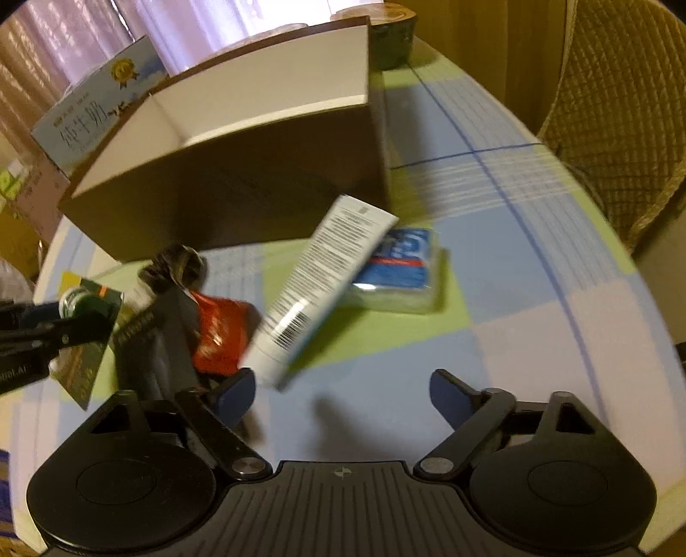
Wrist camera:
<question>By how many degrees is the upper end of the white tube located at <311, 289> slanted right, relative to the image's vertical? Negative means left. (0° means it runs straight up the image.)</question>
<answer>32</answer>
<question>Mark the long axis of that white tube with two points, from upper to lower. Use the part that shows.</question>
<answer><369, 198> and <254, 380></answer>
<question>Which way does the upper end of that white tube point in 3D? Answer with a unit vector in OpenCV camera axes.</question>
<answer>[0.53, -0.84, 0.14]</answer>
